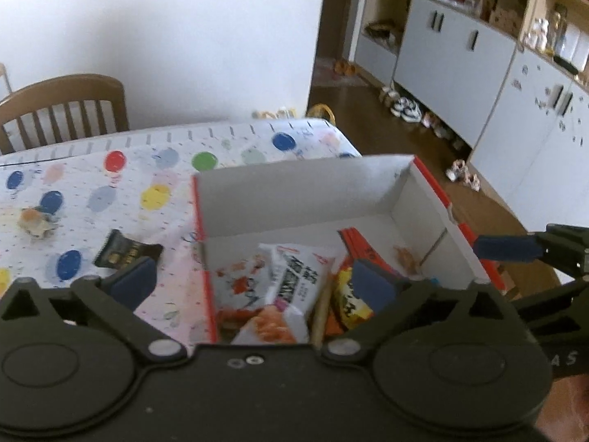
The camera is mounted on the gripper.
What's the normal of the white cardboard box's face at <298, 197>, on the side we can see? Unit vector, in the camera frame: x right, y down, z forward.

(0.28, 0.72, -0.64)

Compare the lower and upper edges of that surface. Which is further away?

lower

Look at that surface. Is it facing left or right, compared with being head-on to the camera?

right

